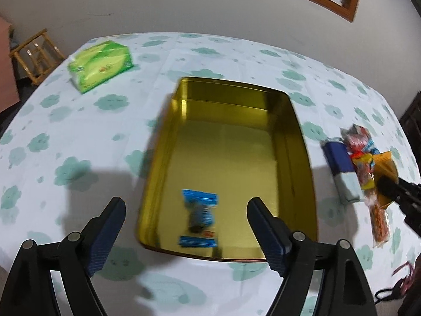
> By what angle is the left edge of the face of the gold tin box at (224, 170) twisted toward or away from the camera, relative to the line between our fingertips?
Away by 1°.
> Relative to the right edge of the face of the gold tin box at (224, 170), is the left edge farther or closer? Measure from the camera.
Closer.
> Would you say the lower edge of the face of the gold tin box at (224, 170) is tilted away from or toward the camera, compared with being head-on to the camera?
Toward.
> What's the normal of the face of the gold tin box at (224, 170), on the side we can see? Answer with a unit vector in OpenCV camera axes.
x=0.12, y=-0.51, z=-0.85
